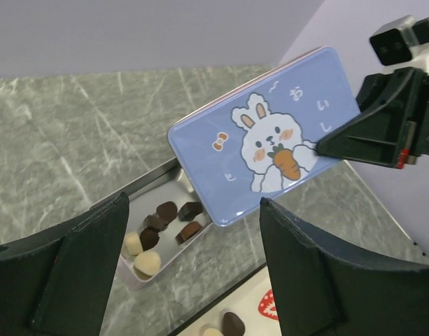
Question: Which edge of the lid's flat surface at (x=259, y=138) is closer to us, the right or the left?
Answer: left

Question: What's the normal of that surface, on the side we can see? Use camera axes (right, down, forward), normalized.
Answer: x=0.16, y=0.13, z=-0.98

